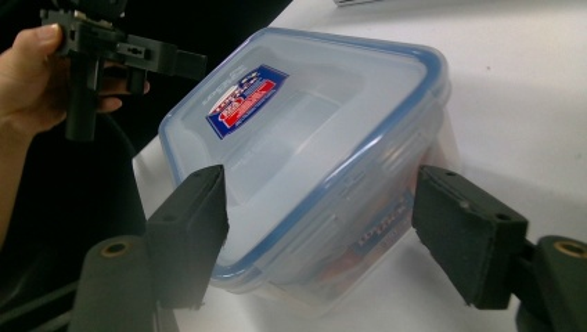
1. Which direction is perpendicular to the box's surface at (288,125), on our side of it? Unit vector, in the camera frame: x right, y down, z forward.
x=-0.54, y=-0.55, z=-0.63
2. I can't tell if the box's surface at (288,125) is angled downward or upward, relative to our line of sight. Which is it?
upward
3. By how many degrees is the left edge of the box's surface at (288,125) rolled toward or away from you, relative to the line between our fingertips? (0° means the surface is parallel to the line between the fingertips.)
away from me by 33°
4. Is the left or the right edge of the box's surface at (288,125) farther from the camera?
the left edge
